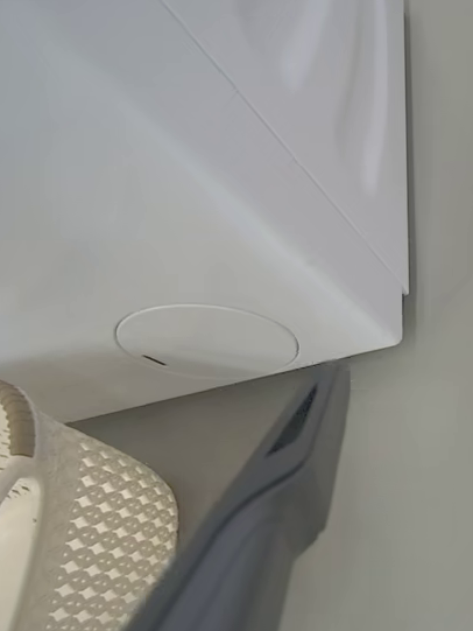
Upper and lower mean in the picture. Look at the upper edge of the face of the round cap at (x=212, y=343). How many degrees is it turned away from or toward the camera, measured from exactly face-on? toward the camera by 66 deg
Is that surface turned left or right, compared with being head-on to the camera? left
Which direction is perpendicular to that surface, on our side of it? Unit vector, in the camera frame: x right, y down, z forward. (-0.11, 0.88, -0.45)
